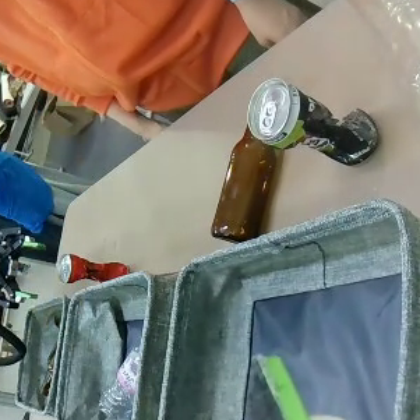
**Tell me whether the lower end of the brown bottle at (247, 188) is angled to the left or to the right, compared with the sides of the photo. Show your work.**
Ends: lower (231, 242); upper (261, 133)
Result: To the left

